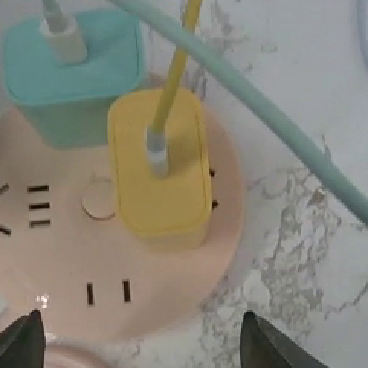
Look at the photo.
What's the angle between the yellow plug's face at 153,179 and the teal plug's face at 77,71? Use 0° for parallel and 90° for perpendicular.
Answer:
4 degrees
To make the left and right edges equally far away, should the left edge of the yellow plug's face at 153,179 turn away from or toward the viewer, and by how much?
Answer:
turn it toward the viewer by 8 degrees
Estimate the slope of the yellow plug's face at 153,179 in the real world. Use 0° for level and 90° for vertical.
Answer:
4 degrees
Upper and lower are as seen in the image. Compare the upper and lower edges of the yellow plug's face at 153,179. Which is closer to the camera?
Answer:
the lower edge
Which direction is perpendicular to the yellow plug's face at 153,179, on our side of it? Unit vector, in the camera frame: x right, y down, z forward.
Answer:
[-0.09, -0.20, -0.98]
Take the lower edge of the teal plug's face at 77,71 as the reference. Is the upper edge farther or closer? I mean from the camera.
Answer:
farther
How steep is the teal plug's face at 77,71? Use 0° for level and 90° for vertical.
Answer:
1 degree
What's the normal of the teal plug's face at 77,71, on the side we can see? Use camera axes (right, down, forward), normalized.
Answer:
[-0.03, -0.22, -0.97]
